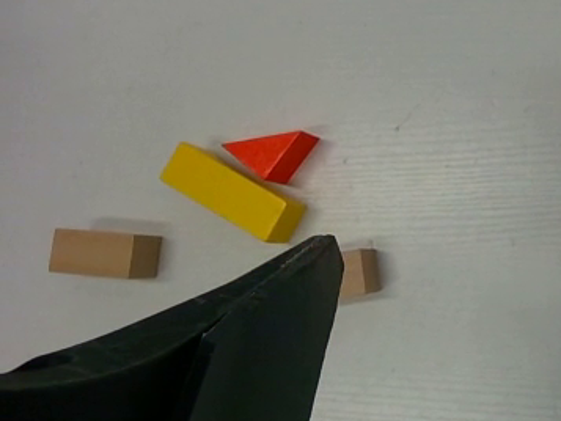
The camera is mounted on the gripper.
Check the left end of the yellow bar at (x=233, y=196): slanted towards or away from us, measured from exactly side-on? Away
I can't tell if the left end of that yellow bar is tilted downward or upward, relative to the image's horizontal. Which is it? Up
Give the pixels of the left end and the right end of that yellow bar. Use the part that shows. (x=169, y=159) and (x=294, y=230)
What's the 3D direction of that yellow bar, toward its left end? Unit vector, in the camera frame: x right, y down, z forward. (-0.78, -0.47, 0.41)
